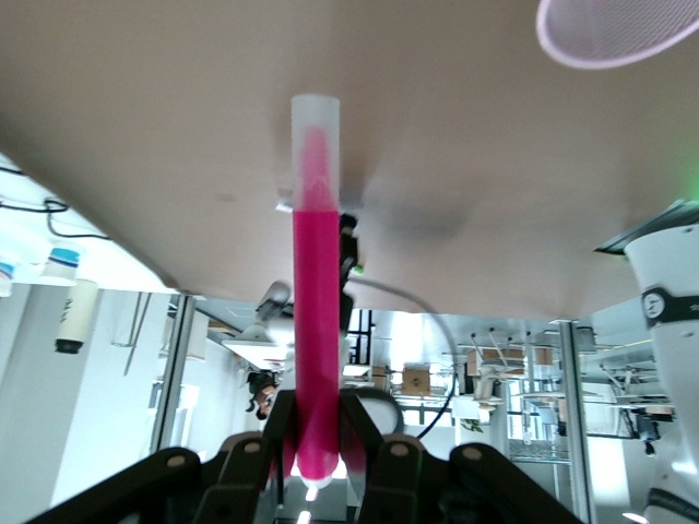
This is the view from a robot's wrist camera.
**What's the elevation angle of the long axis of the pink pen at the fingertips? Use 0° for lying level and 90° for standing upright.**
67 degrees

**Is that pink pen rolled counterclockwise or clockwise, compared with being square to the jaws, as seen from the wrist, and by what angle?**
0 degrees

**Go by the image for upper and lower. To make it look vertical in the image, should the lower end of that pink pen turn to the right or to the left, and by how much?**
turn it left by 1 degree

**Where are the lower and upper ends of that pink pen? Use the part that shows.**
<320, 487> and <313, 95>

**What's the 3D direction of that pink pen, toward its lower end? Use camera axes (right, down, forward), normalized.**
x=0.01, y=1.00, z=0.05

